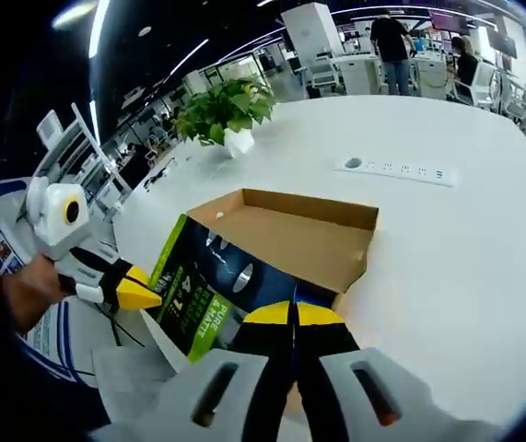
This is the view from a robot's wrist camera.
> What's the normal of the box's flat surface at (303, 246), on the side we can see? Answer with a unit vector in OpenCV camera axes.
(-0.12, -0.91, -0.39)
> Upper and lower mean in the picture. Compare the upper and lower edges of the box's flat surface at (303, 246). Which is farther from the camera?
upper
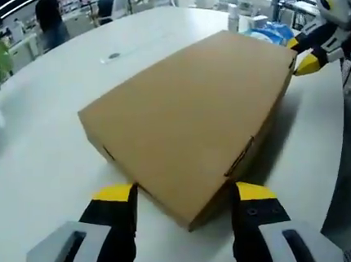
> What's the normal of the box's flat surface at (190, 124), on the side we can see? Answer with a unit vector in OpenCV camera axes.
(-0.08, -0.62, -0.78)
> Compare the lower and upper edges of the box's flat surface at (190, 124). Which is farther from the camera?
upper
